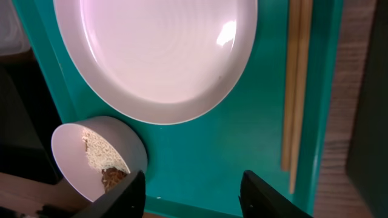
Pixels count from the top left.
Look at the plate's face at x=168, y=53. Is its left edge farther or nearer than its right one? Farther.
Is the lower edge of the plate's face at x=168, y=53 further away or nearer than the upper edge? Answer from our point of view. Further away.
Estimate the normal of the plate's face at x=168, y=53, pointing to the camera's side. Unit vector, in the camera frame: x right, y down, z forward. x=-0.32, y=0.39, z=-0.86
